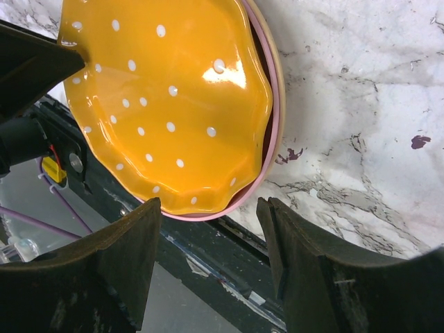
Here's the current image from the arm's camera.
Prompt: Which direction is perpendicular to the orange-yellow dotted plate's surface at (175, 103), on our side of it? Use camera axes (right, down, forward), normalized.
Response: (-0.50, 0.42, -0.75)

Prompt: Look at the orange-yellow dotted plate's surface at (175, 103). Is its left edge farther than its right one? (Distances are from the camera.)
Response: Yes.

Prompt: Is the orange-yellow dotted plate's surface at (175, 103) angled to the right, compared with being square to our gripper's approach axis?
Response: No.

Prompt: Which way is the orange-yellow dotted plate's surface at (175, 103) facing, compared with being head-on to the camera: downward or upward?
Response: Downward.

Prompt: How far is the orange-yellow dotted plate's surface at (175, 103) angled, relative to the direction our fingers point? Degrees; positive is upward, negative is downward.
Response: 21

